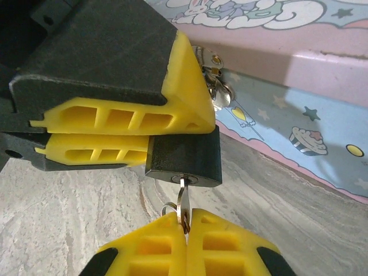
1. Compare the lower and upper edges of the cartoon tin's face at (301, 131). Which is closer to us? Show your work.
Normal (right, down, forward): [-0.67, 0.70, -0.24]
Result: Upper
